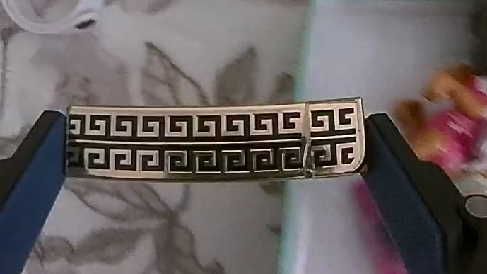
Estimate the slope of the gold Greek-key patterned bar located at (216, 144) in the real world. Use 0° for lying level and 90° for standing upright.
4°.
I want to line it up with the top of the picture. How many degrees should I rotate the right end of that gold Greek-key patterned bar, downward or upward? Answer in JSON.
{"turn": "down", "degrees": 1}
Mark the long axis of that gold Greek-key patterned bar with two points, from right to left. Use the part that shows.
(365, 135) and (66, 142)
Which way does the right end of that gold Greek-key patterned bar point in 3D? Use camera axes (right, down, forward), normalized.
[1.00, -0.03, -0.03]
